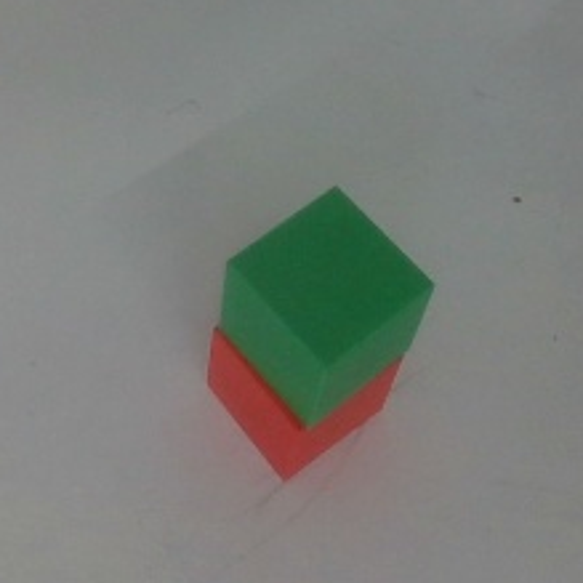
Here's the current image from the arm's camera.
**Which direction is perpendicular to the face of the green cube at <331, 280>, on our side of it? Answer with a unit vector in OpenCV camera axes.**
(0.08, -0.46, -0.88)

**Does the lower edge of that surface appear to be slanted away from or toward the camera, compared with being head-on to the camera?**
Toward the camera

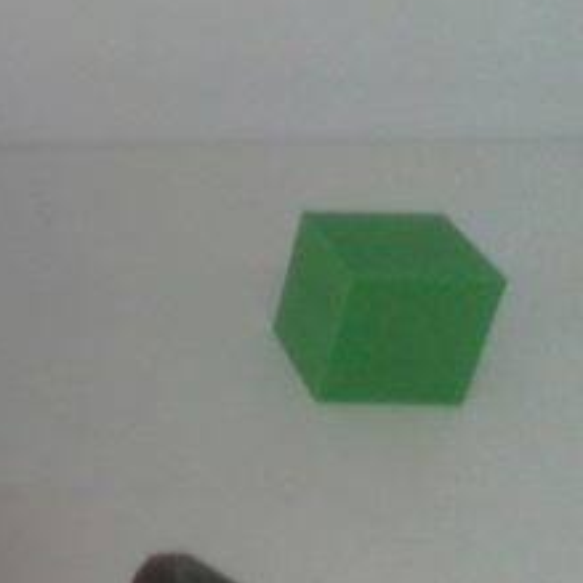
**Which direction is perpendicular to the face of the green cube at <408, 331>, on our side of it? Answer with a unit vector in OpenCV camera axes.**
(0.29, 0.46, -0.84)

